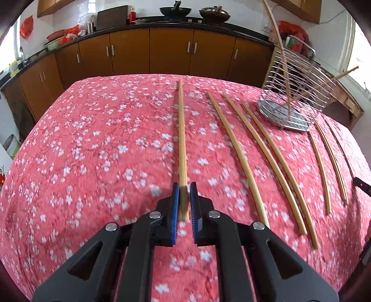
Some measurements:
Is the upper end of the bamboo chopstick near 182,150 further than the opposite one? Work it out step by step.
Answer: Ends: upper 180,79; lower 184,221
Axis, lower to upper (right, down, forward): x=-0.04, y=-0.78, z=0.63
Result: Yes.
